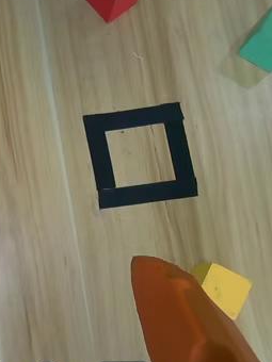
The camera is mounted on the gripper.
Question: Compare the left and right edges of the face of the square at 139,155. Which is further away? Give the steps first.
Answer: Normal (right, down, forward): [0.26, -0.26, -0.93]
Result: Right

